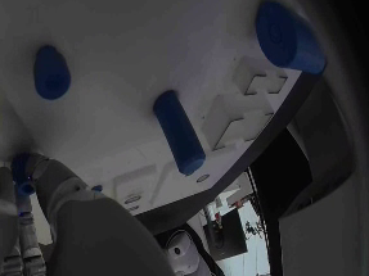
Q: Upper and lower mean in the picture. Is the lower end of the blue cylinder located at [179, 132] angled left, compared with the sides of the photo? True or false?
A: False
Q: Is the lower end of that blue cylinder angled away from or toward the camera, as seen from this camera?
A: Toward
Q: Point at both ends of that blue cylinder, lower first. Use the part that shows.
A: [196, 171] and [160, 94]
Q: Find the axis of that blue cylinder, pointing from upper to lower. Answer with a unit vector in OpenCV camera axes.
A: [0.46, 0.81, -0.36]
